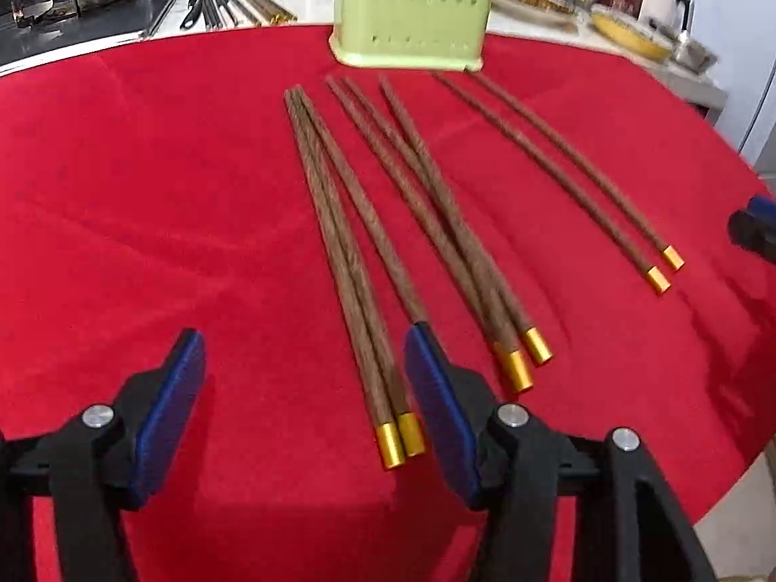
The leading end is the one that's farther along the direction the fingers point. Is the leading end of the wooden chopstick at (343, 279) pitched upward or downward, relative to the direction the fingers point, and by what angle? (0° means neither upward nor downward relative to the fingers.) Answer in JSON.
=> {"direction": "up", "degrees": 31}
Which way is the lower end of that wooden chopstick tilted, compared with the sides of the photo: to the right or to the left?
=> Right
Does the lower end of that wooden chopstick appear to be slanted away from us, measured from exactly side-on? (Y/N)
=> N
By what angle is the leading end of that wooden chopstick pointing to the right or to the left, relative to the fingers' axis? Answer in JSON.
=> {"direction": "left", "degrees": 11}
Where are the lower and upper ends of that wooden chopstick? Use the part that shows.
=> (394, 467) and (287, 91)
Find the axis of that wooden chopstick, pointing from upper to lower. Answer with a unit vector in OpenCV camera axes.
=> x=0.29, y=0.80, z=-0.52
